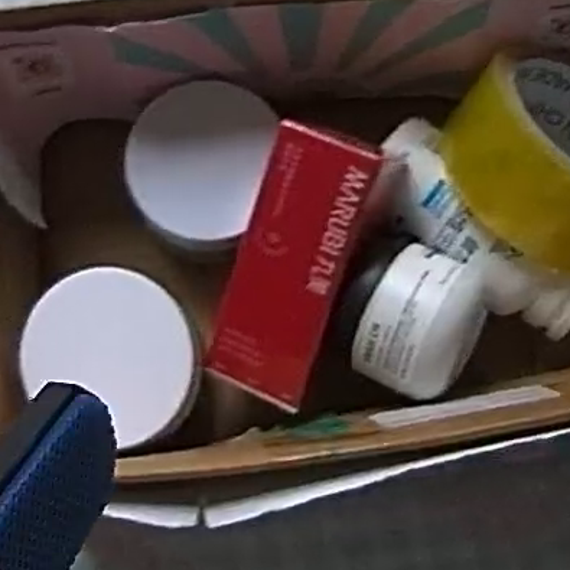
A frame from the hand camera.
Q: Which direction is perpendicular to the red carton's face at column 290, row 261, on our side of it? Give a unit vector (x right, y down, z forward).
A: [-0.35, 0.16, -0.92]
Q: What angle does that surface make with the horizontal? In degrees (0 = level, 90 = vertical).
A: 27°
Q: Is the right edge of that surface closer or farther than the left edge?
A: closer
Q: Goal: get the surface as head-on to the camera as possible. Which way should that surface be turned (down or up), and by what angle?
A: turn it 8° up
